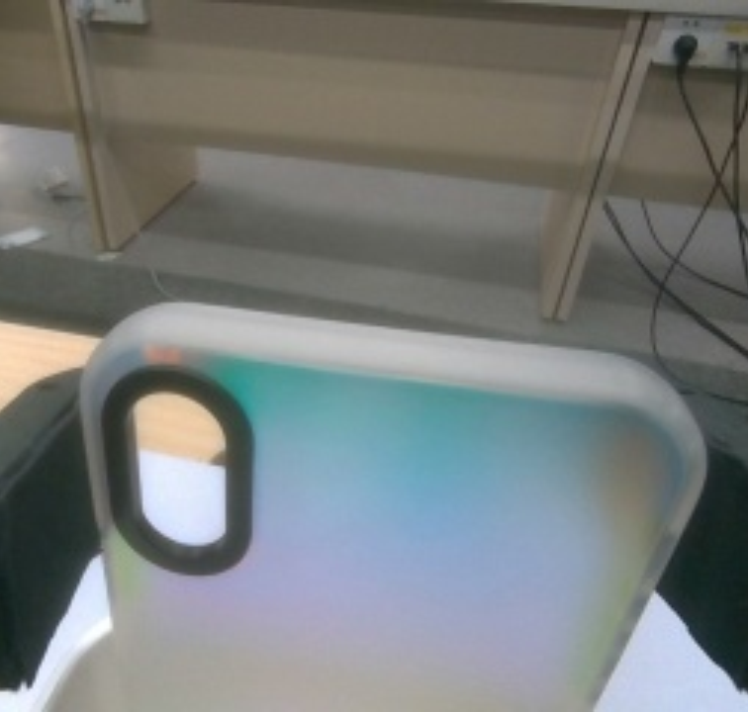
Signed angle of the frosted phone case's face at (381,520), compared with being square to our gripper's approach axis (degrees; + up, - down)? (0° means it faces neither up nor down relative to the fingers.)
-8

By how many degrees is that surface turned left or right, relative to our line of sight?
Left by 1°.

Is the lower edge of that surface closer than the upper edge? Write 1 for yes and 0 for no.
0

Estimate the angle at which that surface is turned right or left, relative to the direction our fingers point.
Left by 7°.

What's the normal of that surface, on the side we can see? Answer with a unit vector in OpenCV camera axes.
(-0.01, 0.43, -0.91)

